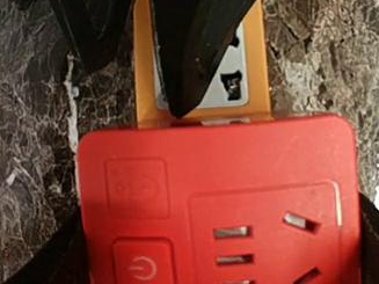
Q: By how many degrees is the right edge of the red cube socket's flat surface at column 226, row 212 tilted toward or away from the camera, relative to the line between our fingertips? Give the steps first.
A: Normal (right, down, forward): x=-0.07, y=0.06, z=-1.00
Line between the fingertips: x=0.99, y=0.00, z=-0.10
Result: away from the camera by 2 degrees
